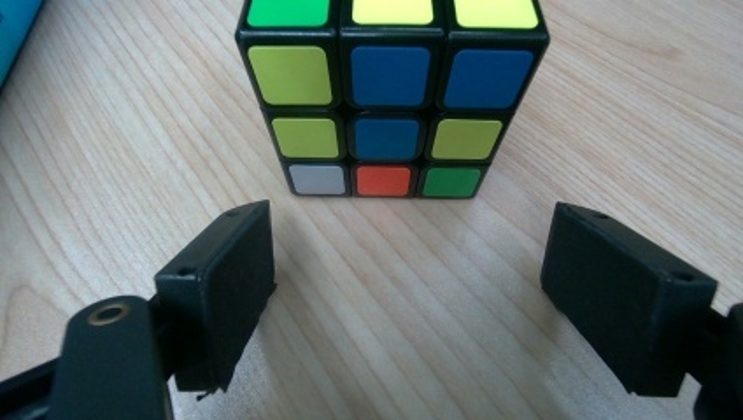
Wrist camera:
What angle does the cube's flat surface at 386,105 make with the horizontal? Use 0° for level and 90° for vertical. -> 89 deg
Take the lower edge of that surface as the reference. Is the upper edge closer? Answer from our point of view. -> Yes
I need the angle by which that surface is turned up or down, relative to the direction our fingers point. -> 44 deg down
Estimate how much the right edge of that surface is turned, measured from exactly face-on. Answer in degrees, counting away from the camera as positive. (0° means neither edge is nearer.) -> 1
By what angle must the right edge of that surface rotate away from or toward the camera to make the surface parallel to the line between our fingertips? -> 0 deg
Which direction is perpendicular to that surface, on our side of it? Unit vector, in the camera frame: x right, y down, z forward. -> [-0.01, 0.87, -0.48]
